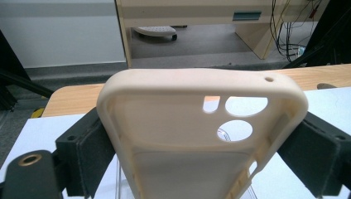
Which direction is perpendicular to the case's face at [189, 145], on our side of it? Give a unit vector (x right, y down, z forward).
(0.02, 0.59, -0.81)
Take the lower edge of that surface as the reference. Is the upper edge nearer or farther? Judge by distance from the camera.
nearer
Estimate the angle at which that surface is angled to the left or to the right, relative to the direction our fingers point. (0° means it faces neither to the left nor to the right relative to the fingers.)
2 degrees right
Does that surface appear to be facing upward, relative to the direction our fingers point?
no
